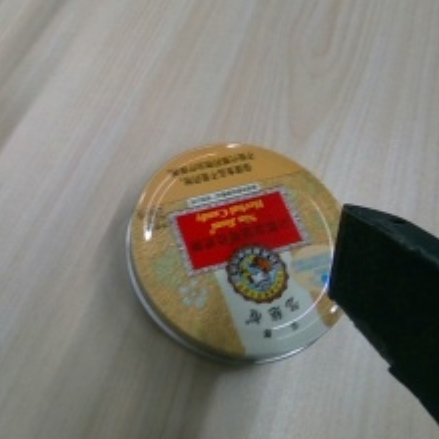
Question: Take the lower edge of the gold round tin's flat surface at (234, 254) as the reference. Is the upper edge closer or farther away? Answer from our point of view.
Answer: Farther away.

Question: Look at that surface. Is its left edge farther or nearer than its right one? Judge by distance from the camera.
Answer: Nearer.

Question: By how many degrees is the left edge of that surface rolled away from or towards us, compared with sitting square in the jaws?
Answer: 1 deg towards us.

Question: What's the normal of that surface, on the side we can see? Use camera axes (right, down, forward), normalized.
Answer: x=0.21, y=-0.41, z=-0.89

